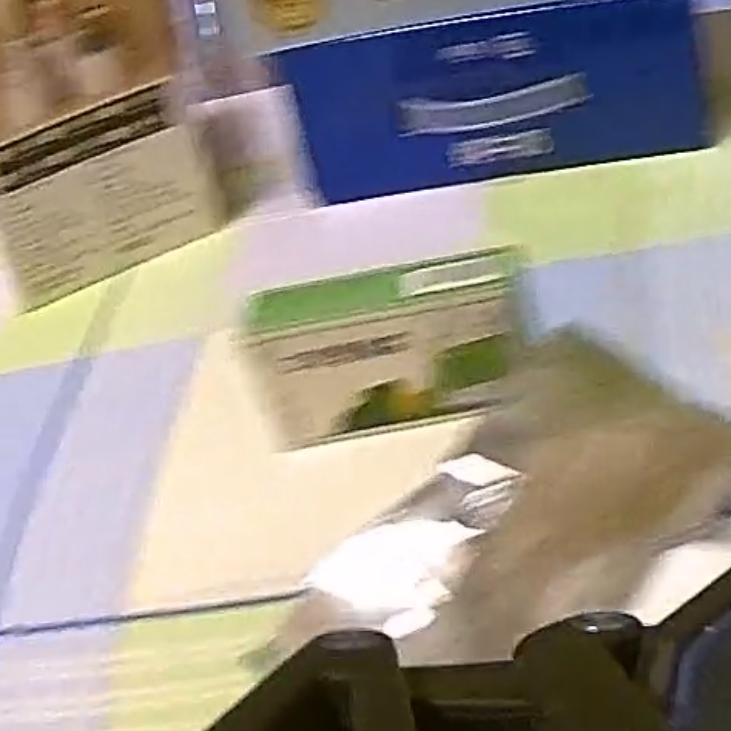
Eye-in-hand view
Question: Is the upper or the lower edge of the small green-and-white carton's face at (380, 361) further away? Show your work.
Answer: Normal (right, down, forward): [-0.09, 0.56, -0.82]
Result: lower

